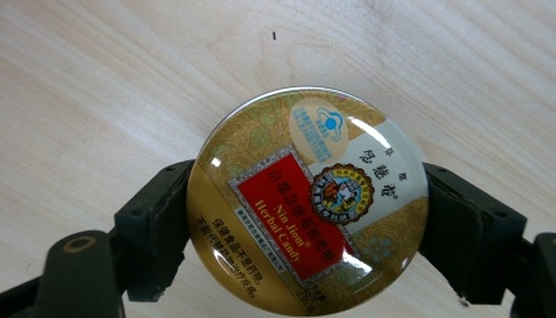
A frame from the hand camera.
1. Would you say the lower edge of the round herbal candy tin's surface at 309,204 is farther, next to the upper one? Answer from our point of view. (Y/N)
Y
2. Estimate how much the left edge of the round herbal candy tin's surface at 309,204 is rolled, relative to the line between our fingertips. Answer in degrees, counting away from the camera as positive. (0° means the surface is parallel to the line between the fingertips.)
2
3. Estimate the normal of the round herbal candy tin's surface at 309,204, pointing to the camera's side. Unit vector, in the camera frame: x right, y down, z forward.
[-0.02, 0.20, -0.98]
